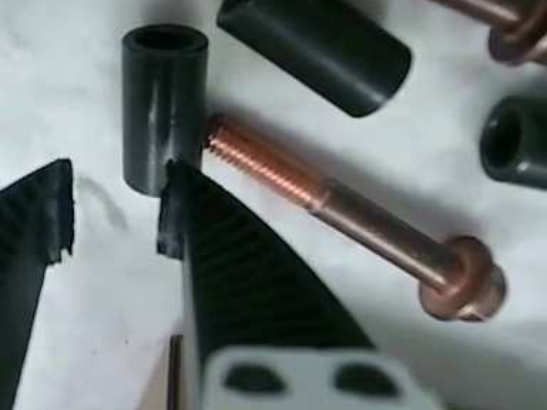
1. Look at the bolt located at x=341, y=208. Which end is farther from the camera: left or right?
Right.
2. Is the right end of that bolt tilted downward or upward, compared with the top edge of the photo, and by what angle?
Down by 31 deg.
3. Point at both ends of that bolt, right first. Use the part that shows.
x=501, y=305 and x=207, y=127
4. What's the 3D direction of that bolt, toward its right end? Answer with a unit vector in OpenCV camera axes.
(0.81, 0.49, 0.33)
